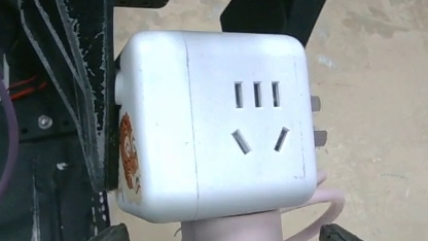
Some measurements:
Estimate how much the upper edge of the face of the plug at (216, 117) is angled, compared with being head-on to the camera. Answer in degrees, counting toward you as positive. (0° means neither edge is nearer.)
-8
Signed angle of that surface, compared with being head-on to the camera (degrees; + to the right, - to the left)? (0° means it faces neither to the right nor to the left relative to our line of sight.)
20
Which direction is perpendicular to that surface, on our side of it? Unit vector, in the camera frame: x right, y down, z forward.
[0.33, -0.12, -0.94]
